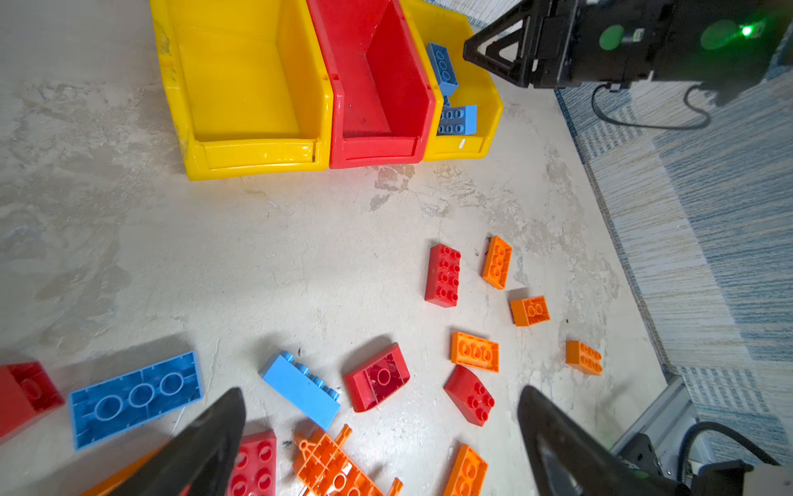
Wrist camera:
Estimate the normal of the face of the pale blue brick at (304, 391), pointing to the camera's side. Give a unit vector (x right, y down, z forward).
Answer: [0.47, -0.23, -0.85]
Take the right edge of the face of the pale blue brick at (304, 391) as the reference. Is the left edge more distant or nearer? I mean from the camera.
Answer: nearer
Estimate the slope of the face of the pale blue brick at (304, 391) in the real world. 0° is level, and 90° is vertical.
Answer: 2 deg
